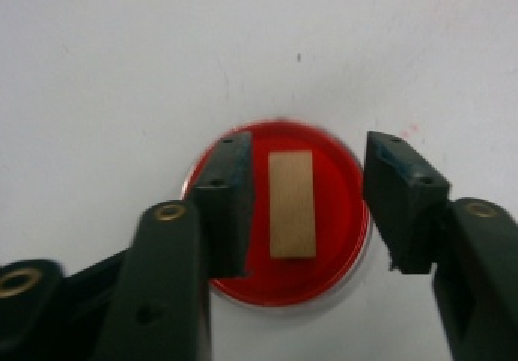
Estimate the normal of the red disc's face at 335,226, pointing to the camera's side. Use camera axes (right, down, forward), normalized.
x=-0.17, y=-0.26, z=-0.95
